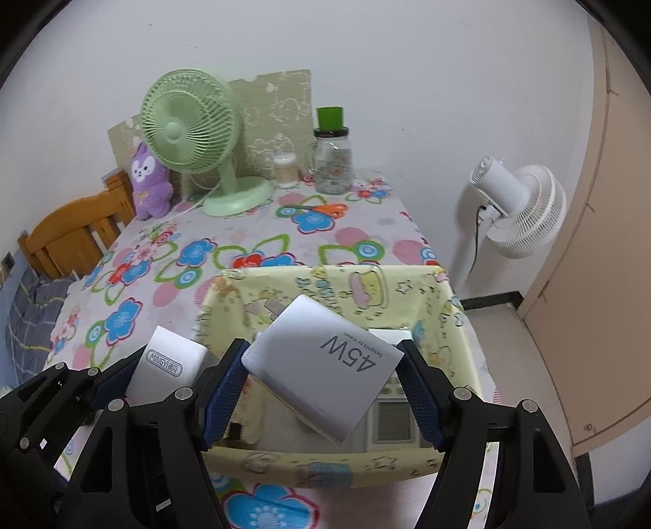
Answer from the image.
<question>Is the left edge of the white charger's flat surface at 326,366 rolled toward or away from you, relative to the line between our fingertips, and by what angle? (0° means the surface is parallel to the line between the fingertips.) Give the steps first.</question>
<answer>Normal (right, down, forward): (-0.06, -0.68, -0.73)
Line between the fingertips: (1.00, 0.00, 0.01)
Result: 4 degrees away</answer>
